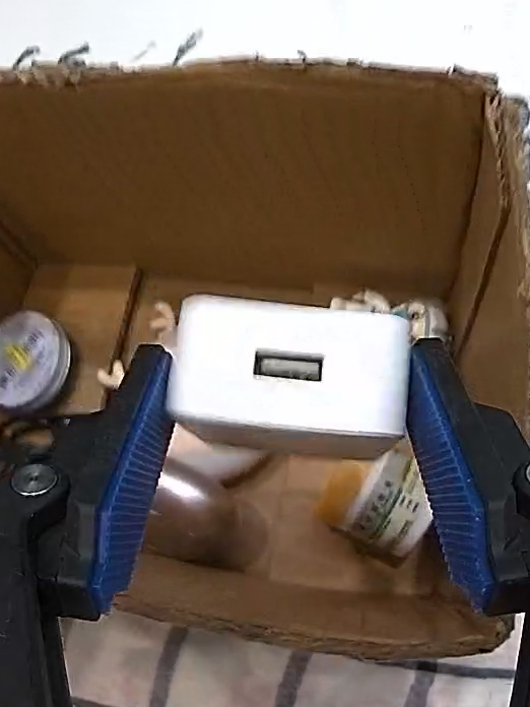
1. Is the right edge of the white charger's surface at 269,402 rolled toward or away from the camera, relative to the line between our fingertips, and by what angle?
0°
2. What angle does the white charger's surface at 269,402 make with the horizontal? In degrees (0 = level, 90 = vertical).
15°
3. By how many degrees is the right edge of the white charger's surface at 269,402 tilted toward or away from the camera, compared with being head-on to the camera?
toward by 2°
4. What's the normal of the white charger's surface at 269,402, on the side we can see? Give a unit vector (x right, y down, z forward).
[-0.04, -0.14, -0.99]
